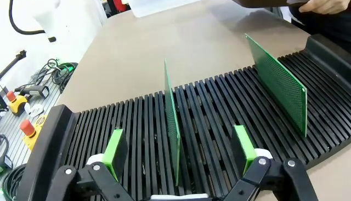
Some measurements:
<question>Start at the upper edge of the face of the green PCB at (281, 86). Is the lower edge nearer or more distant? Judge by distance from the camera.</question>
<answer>more distant</answer>
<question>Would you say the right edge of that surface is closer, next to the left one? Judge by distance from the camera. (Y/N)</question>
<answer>Y</answer>
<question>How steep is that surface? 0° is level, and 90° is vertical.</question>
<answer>75 deg</answer>
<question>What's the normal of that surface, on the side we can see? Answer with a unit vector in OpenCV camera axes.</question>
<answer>x=-0.87, y=0.44, z=0.22</answer>
